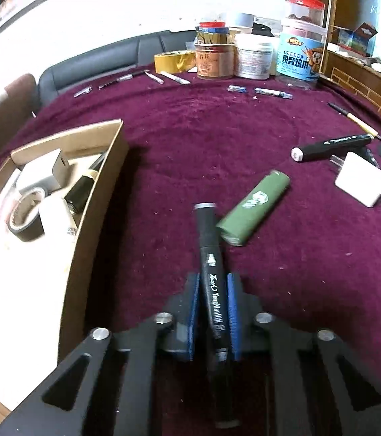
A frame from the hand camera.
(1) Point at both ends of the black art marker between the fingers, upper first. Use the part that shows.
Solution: 207,202 and 225,428
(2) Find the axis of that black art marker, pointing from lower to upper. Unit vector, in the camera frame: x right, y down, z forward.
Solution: [-0.01, -0.80, 0.60]
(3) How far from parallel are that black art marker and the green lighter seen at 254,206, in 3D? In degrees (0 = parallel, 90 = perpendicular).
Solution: 45 degrees
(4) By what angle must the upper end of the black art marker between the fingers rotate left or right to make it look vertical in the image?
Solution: turn it 4 degrees right
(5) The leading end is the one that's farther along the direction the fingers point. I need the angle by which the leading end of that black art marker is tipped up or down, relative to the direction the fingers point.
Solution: 40 degrees up
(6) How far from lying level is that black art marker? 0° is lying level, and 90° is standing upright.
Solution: 2 degrees
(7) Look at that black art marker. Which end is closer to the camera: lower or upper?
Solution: the lower end
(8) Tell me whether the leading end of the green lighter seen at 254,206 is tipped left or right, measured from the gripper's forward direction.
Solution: right
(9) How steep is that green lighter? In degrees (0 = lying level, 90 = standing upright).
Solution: 1 degree
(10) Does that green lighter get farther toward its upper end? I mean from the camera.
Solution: yes
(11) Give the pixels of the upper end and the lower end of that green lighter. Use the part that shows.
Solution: 285,173 and 223,239
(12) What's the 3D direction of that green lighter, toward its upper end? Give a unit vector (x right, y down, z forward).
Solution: [0.70, -0.62, 0.35]
